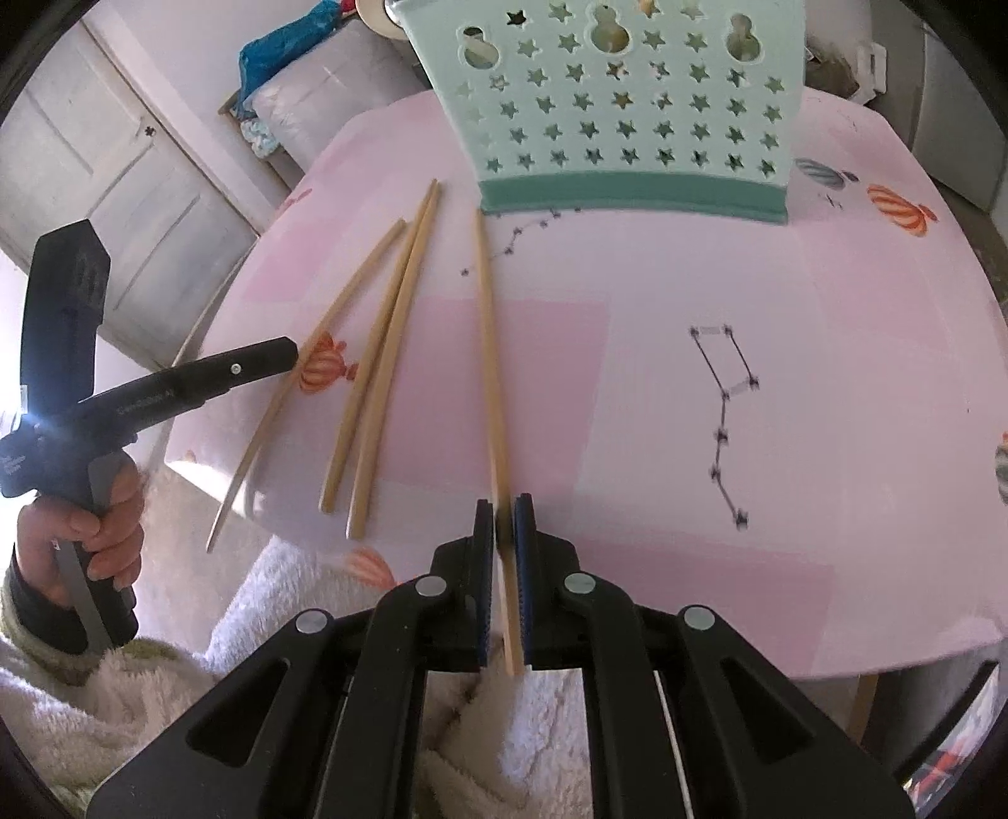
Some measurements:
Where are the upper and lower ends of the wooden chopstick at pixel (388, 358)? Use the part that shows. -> (441, 182) and (354, 540)
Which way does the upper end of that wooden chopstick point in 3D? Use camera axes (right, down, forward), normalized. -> x=0.07, y=-0.91, z=0.41
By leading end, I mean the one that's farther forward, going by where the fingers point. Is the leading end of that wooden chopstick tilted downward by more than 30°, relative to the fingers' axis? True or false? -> false
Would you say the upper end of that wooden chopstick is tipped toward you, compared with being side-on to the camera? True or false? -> false
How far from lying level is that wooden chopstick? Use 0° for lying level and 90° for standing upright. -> 1°
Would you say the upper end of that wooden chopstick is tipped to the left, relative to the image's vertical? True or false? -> false
